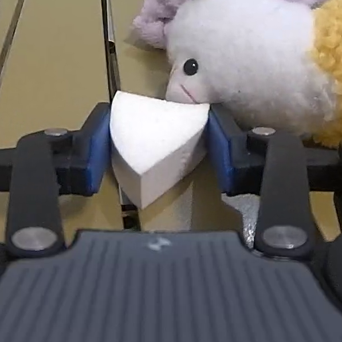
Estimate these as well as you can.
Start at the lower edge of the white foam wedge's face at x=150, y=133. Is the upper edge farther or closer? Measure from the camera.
Farther

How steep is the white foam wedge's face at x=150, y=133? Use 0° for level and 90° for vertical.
8 deg

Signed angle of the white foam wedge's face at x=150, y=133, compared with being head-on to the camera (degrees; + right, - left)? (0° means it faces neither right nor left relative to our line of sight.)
2

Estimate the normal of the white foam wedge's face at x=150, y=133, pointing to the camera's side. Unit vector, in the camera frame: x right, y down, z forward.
(0.06, -0.55, -0.83)

